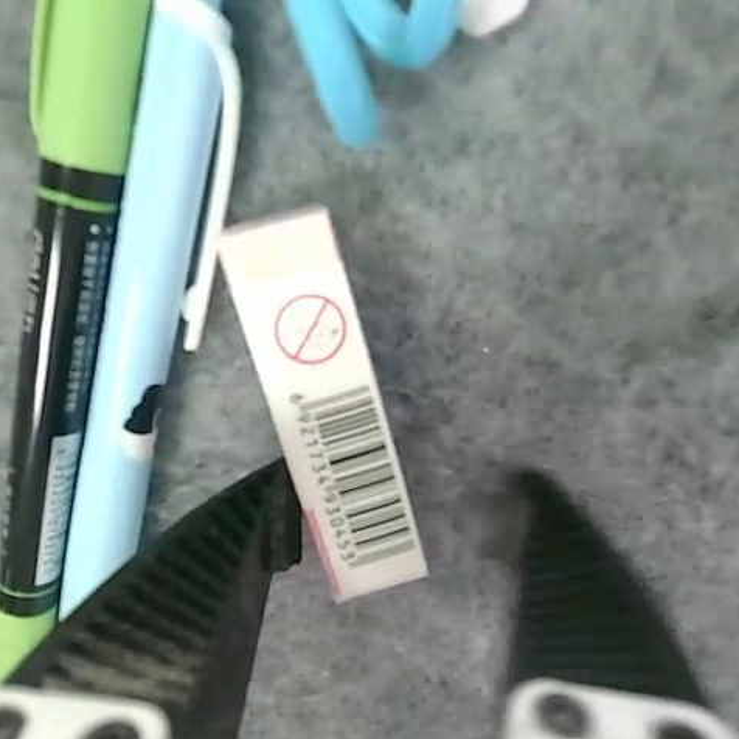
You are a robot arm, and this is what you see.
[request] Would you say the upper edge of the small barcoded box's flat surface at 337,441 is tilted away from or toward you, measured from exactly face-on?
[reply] toward
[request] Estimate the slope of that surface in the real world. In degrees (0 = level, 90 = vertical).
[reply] 6 deg
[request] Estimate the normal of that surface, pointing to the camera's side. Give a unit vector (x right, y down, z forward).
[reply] [0.11, 0.36, -0.93]
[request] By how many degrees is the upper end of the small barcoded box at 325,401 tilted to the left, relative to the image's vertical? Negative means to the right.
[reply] 16
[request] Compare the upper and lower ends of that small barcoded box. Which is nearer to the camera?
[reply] upper
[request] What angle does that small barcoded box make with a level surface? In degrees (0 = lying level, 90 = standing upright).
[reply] 4 deg
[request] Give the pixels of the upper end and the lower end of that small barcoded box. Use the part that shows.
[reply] 271,215 and 380,591
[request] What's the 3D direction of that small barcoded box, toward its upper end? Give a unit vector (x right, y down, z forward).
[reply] [-0.23, -0.90, -0.37]
